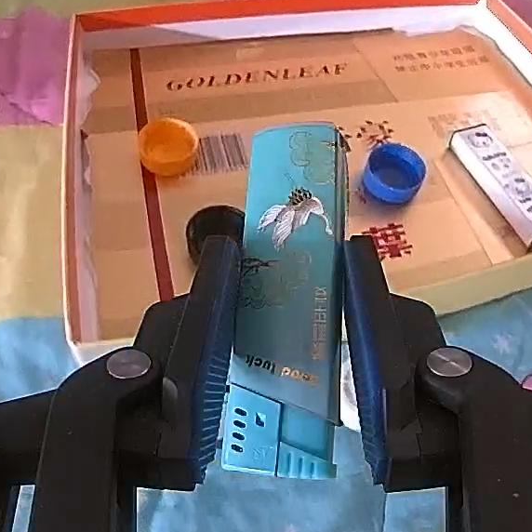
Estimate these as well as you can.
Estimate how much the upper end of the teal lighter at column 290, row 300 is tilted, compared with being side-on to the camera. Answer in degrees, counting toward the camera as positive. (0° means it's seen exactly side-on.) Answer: -16
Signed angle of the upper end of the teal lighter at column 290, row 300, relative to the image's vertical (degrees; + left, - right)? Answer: -5
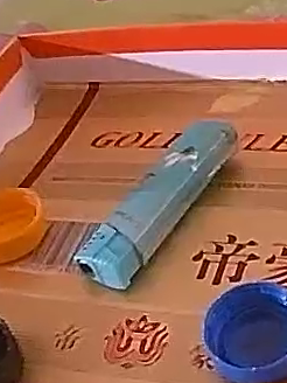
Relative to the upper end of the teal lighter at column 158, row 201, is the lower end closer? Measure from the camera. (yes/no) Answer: yes
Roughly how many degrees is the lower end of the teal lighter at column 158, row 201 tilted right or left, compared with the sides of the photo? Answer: left by 38°
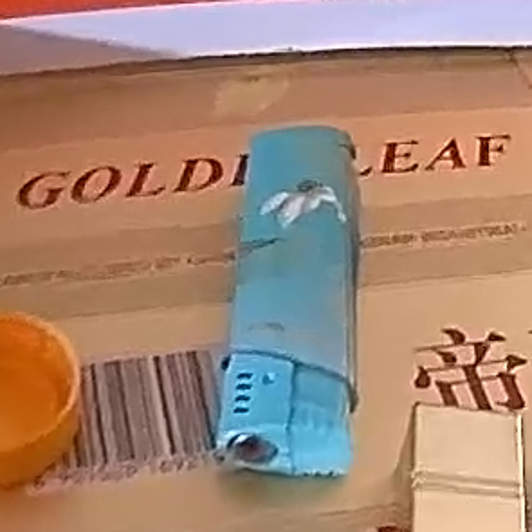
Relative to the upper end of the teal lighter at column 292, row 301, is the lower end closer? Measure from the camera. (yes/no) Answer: yes
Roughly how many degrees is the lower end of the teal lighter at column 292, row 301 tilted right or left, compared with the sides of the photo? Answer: left by 5°
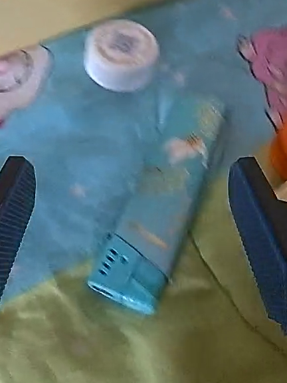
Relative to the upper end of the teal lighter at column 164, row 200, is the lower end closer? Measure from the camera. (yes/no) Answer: yes
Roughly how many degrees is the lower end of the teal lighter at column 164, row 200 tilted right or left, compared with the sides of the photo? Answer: left by 22°
